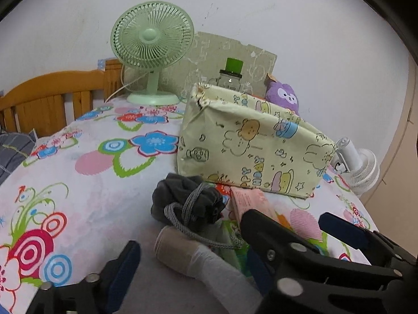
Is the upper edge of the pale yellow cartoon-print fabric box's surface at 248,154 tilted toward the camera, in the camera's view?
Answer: yes
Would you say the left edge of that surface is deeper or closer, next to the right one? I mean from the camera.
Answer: closer
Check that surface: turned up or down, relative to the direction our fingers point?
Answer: down
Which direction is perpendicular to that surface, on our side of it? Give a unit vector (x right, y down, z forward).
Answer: x=0.08, y=0.53, z=-0.85
